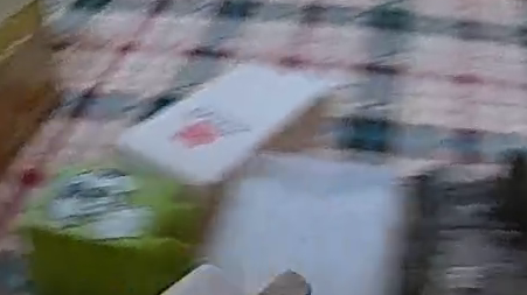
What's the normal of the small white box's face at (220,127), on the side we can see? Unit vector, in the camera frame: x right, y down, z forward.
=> (0.02, -0.82, -0.58)
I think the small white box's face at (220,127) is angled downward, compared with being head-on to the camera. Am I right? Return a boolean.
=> false
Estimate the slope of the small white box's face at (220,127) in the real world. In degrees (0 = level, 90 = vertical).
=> 1 degree
